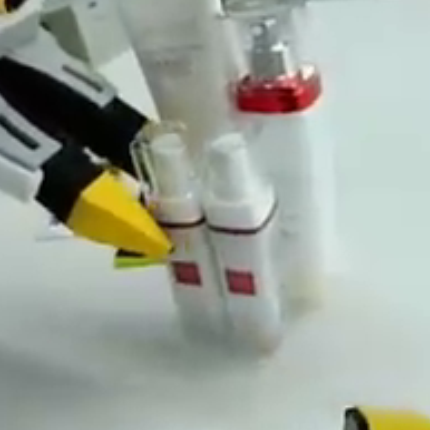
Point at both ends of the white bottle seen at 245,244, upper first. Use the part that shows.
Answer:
223,136 and 260,354
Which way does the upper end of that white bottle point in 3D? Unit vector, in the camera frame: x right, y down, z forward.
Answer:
x=-0.19, y=-0.87, z=-0.45
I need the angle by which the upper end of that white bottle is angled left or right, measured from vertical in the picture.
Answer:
10 deg left
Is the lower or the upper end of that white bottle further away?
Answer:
the lower end
